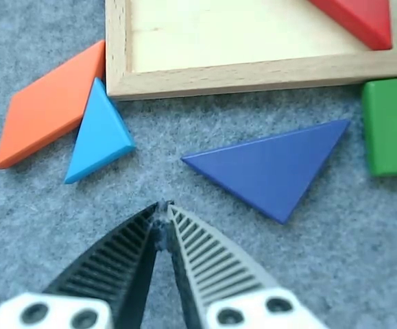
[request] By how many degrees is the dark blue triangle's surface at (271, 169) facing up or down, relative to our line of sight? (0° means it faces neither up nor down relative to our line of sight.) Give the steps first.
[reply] Normal (right, down, forward): (-0.11, -0.07, -0.99)
Result: 3° up.
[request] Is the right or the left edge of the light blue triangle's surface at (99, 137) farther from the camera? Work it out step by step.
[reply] Normal (right, down, forward): (-0.10, -0.06, -0.99)
Result: Left.
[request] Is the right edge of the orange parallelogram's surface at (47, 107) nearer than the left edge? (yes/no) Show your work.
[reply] Normal (right, down, forward): (-0.11, -0.07, -0.99)
Result: Yes.
